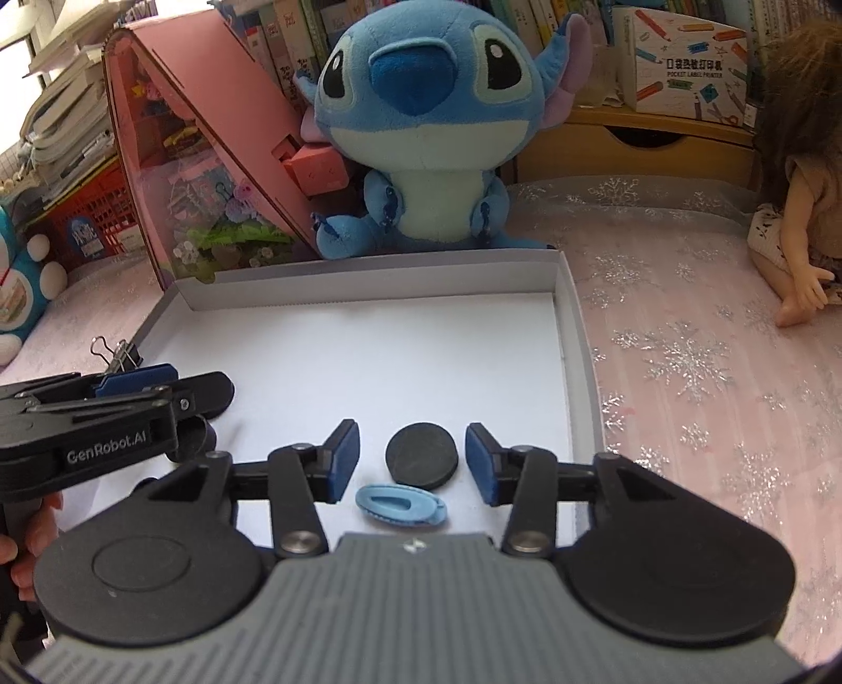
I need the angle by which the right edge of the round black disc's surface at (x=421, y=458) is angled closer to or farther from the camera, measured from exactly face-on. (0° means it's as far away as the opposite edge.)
10 degrees closer
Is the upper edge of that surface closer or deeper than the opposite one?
deeper
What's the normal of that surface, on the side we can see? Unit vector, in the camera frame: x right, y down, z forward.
x=-0.16, y=-0.63, z=-0.76
